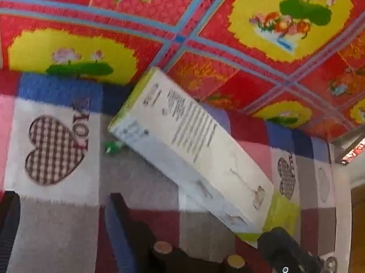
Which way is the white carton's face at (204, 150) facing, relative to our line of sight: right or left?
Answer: right
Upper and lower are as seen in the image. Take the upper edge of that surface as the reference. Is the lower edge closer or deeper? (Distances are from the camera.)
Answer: closer
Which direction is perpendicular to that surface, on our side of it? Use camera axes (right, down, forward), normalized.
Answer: (0.57, -0.25, -0.78)
